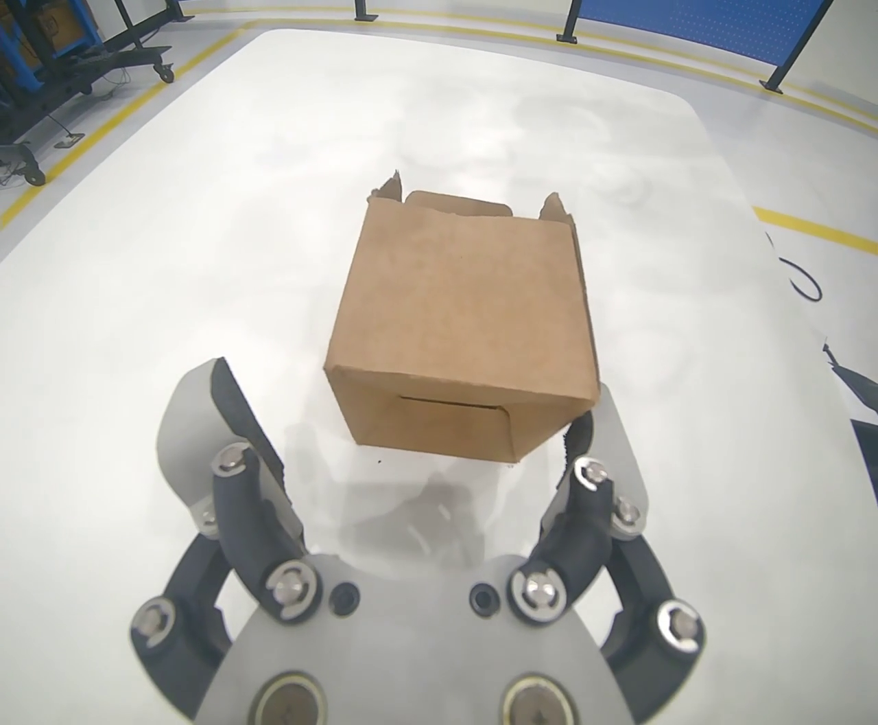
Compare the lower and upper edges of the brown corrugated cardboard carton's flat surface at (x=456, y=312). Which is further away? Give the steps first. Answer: Normal (right, down, forward): (0.07, -0.50, -0.86)
Result: the upper edge
